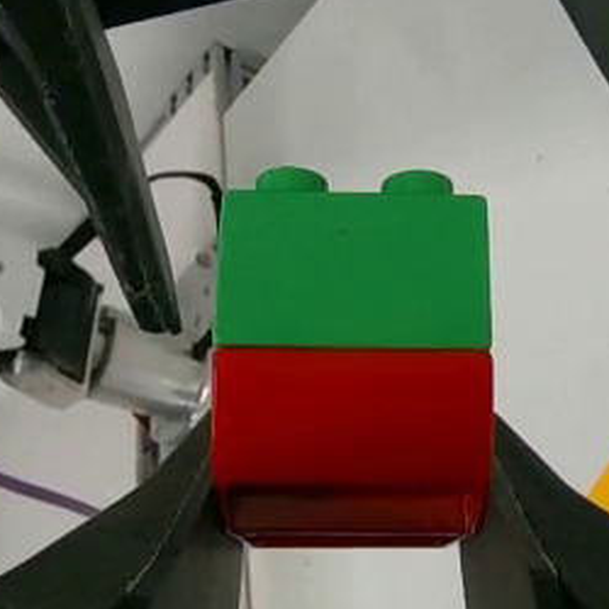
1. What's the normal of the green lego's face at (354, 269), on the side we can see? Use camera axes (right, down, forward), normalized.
(-0.03, -0.28, -0.96)
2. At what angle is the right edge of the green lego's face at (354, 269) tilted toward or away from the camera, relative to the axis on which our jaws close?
Away from the camera by 2 deg
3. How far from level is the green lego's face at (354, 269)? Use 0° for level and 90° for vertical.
53 deg
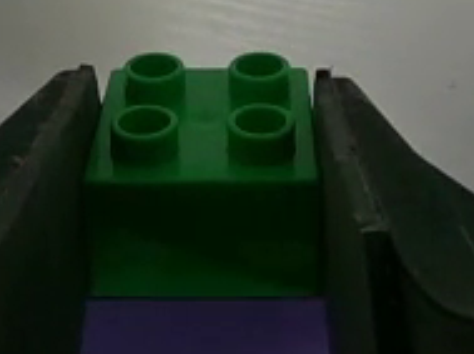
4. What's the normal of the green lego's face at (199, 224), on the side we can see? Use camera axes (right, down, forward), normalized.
(0.00, 0.55, -0.83)
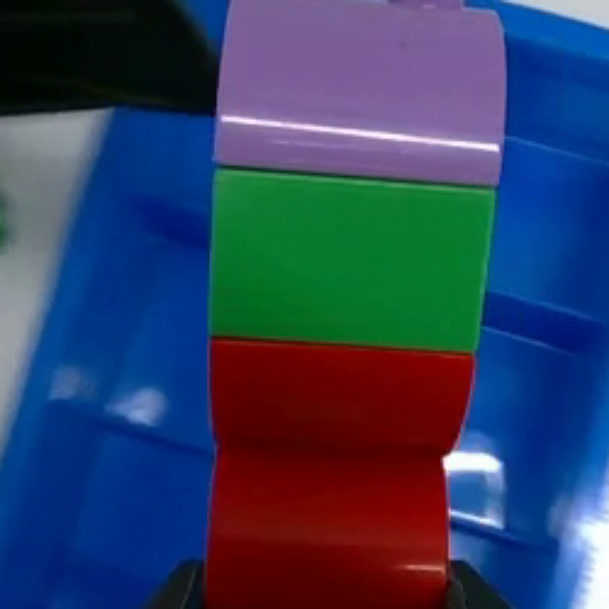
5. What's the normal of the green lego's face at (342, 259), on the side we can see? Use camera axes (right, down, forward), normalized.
(0.00, 0.36, -0.93)
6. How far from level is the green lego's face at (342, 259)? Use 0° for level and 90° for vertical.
34 deg
